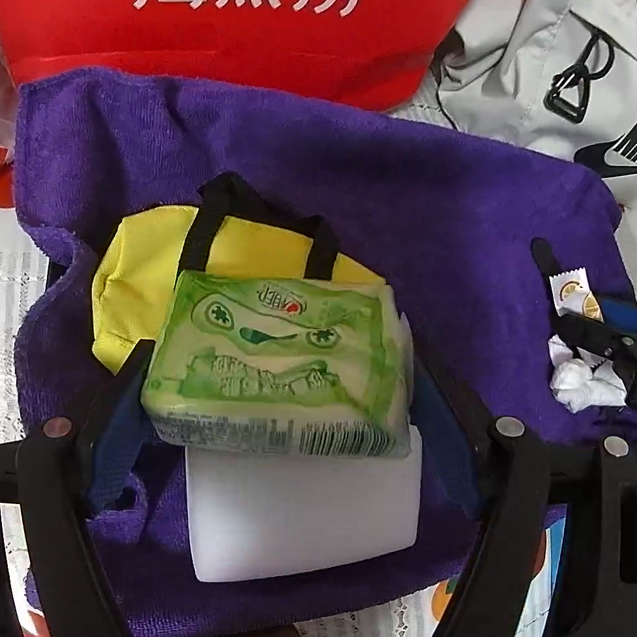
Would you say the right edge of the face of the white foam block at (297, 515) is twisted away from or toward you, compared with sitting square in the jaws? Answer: away from me
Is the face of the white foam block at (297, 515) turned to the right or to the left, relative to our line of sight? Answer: to the right
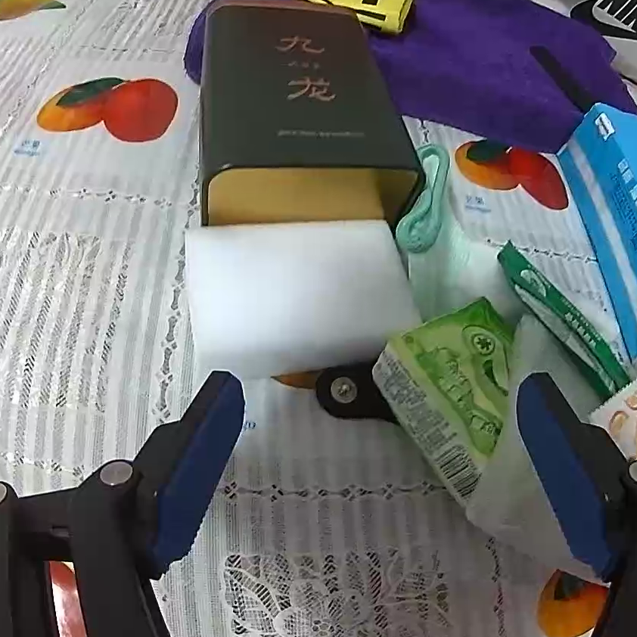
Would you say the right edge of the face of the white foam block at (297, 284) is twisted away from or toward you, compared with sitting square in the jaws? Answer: away from me
